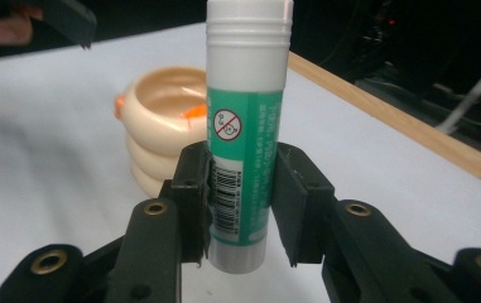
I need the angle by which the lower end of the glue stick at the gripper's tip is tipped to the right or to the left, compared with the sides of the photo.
Left by 3°
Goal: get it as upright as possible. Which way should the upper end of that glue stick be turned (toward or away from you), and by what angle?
Turn it toward me by 22°
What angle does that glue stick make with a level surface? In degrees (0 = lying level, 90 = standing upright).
67°
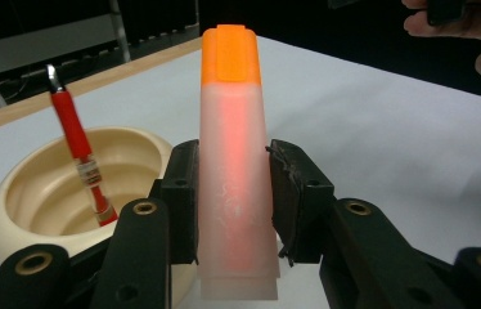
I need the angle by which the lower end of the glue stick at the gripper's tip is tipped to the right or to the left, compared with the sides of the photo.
Right by 2°
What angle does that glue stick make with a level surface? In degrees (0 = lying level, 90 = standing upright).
28°
